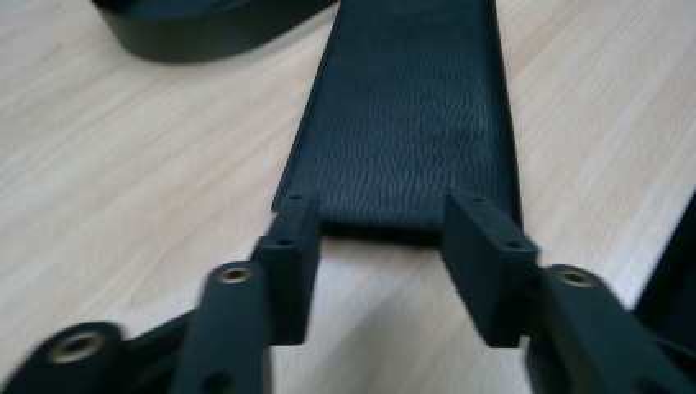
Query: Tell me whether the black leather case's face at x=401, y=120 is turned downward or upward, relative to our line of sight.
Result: up
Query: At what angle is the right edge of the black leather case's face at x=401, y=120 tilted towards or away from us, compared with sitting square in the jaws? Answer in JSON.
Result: {"direction": "towards", "degrees": 5}
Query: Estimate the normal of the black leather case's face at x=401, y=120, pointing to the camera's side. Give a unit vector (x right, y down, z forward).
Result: (-0.09, -0.55, -0.83)
